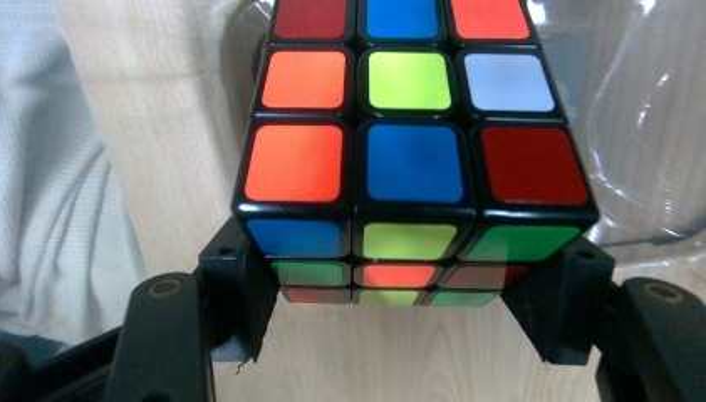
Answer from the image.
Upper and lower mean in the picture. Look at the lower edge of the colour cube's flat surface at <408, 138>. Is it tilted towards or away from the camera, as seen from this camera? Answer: towards
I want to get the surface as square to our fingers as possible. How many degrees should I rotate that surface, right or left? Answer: turn it 1° right
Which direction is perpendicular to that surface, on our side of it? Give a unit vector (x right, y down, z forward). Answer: (0.00, -0.39, -0.92)
